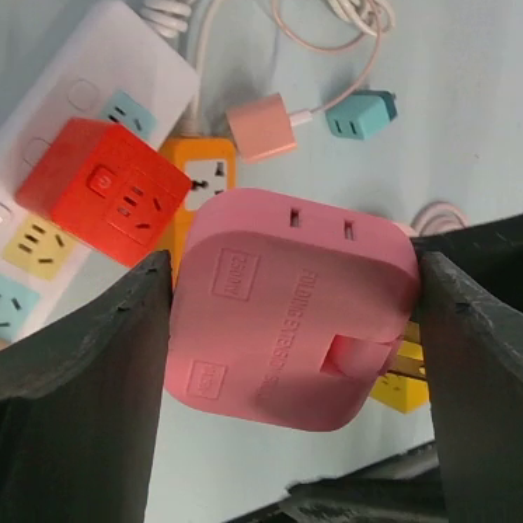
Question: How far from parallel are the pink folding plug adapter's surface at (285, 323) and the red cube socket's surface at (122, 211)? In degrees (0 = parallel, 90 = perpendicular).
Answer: 44°

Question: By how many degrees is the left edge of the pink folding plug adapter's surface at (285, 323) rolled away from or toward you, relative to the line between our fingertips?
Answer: toward by 2°

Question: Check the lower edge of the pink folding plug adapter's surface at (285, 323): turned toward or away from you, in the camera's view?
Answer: away

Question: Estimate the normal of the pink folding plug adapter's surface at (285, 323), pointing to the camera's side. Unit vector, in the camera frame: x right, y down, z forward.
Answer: x=-0.02, y=0.63, z=-0.77

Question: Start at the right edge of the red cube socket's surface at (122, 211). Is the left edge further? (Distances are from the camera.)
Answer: no

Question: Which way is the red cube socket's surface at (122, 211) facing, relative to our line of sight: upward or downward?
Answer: down

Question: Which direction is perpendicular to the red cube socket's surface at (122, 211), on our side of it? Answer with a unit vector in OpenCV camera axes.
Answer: x=0.61, y=0.22, z=-0.76

